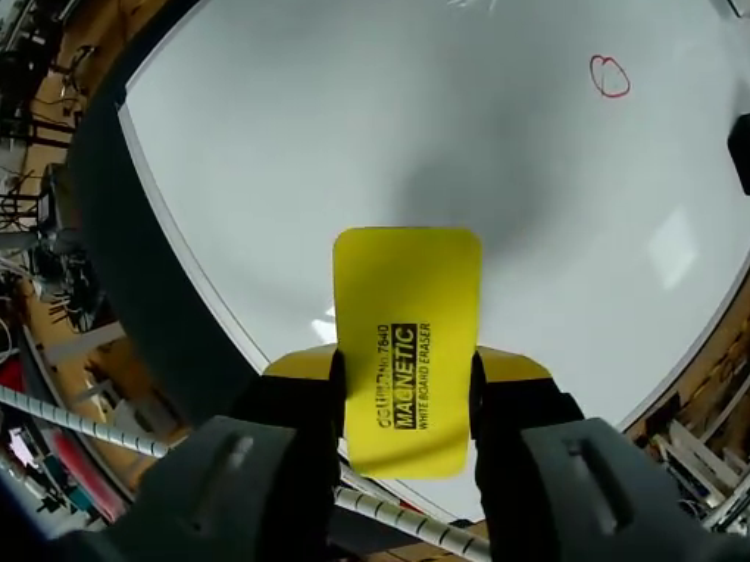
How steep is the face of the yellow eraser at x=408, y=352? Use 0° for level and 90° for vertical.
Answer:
4°
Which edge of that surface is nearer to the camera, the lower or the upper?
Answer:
upper
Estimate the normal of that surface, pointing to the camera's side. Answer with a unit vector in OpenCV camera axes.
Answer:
(-0.15, 0.15, -0.98)
